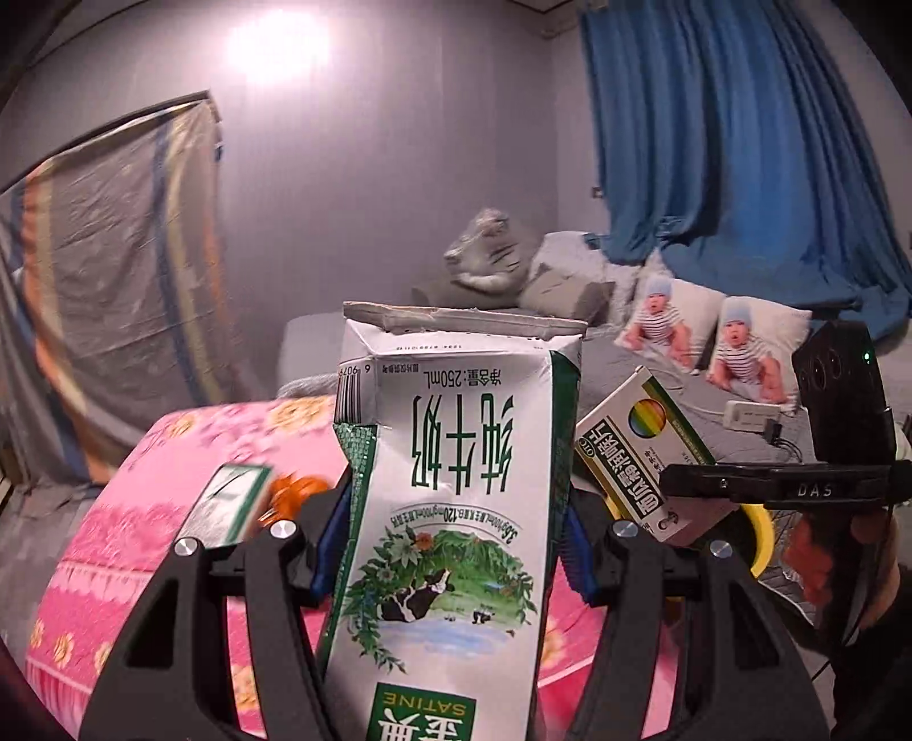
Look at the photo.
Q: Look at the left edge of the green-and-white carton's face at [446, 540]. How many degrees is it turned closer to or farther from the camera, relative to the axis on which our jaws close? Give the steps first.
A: Normal (right, down, forward): [-0.02, -0.53, -0.85]
Line between the fingertips: [1.00, 0.01, 0.01]
Result: 2° farther
